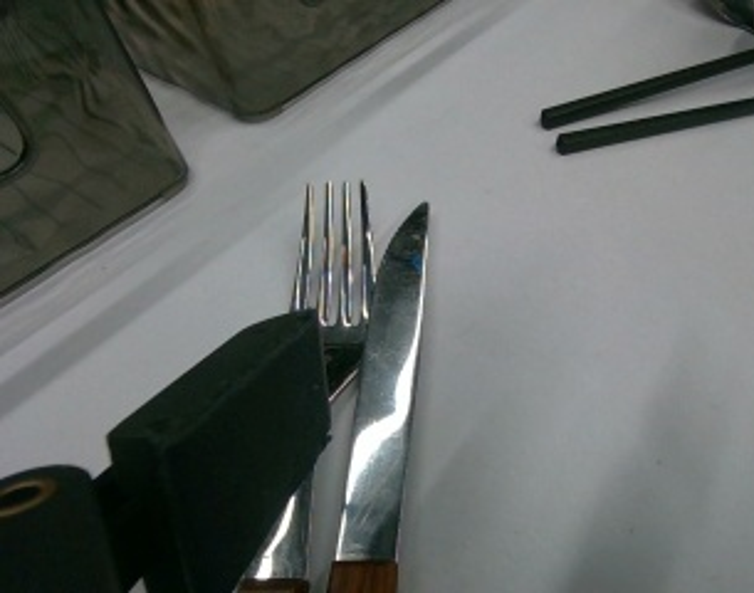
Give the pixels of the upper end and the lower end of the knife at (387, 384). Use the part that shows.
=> (412, 201) and (360, 592)
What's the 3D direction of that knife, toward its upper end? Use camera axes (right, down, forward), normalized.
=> x=0.13, y=-0.80, z=0.58
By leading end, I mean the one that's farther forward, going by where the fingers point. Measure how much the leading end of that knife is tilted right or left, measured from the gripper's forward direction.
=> Left by 2 deg
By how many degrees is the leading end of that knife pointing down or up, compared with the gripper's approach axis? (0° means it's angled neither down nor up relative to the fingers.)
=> Up by 36 deg
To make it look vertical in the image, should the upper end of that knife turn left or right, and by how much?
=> Turn it left by 8 deg
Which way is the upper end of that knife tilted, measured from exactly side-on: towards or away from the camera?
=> Away
